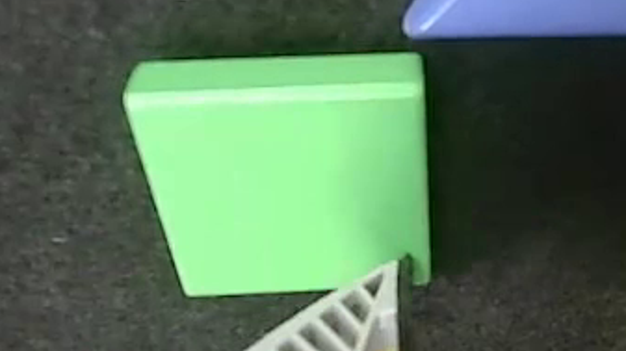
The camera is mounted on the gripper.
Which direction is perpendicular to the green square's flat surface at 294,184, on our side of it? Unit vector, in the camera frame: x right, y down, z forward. [-0.13, 0.62, -0.78]
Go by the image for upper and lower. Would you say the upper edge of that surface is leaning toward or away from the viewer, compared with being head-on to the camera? Toward the viewer.
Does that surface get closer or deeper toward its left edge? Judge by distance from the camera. Deeper.
